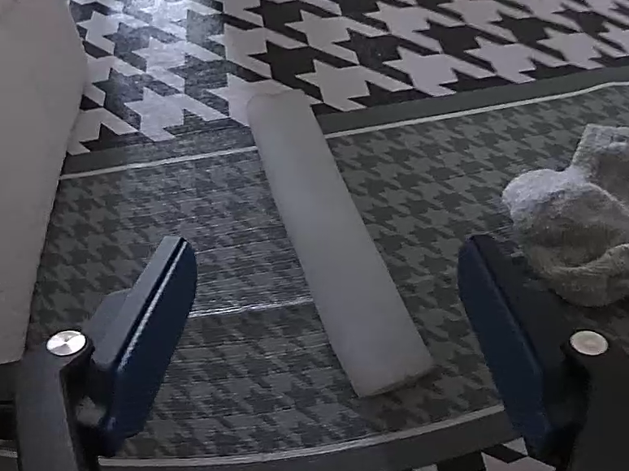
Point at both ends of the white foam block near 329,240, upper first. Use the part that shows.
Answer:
268,90 and 394,388
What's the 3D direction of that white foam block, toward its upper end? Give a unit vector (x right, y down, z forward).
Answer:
x=-0.33, y=-0.82, z=0.47
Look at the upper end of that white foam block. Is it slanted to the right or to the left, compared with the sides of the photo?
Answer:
left
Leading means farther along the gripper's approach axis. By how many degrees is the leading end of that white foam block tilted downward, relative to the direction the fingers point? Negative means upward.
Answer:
-31
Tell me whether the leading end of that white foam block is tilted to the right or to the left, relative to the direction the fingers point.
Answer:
left
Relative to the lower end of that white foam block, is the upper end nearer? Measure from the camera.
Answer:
no
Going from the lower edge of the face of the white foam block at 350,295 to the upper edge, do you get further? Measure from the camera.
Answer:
yes
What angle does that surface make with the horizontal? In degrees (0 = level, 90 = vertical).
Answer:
5 degrees
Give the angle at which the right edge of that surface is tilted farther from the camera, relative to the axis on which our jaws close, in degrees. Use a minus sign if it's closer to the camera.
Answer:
-8
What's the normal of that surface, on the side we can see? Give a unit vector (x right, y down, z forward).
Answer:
x=-0.14, y=-0.49, z=-0.86
